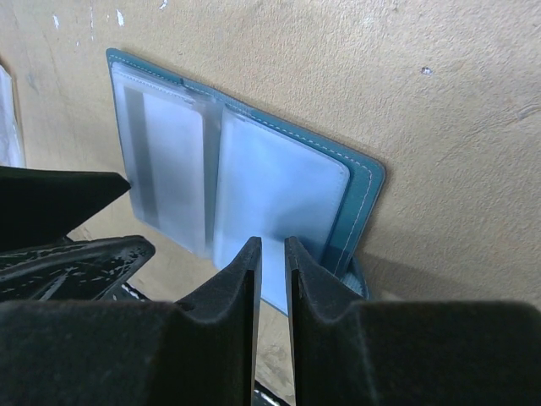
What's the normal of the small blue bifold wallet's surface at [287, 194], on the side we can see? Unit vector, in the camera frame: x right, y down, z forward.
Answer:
x=-0.53, y=0.44, z=-0.73
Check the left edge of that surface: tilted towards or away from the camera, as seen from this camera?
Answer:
Away.
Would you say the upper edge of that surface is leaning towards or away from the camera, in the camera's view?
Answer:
Towards.
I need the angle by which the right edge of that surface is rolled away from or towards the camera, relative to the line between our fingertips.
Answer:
31 deg towards.
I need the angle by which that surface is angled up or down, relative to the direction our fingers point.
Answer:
20 deg up.
